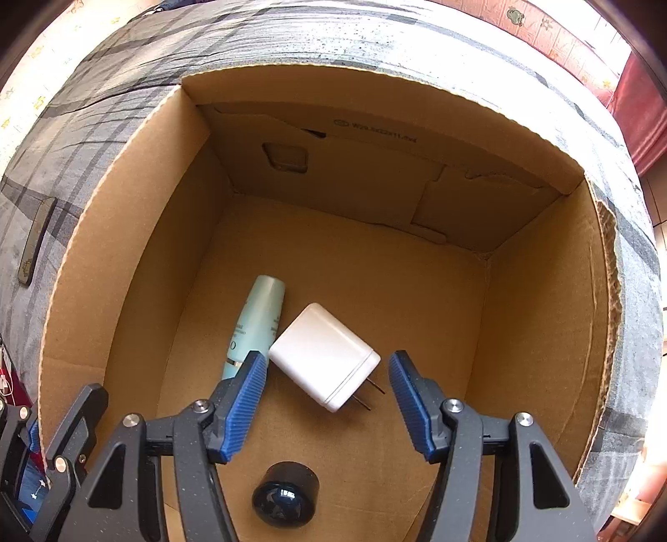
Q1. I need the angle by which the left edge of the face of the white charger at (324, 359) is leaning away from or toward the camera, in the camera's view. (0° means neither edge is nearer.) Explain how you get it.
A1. Normal (right, down, forward): x=-0.03, y=-0.32, z=-0.95
Result: away from the camera by 4 deg

